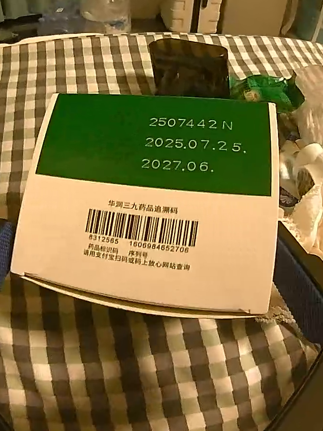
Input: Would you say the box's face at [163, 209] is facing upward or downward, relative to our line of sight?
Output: Up
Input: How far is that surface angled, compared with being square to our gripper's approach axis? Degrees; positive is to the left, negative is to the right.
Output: 13
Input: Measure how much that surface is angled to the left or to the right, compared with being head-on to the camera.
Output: Left by 4°
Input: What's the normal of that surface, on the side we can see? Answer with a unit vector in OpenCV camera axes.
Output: [-0.08, -0.18, -0.98]
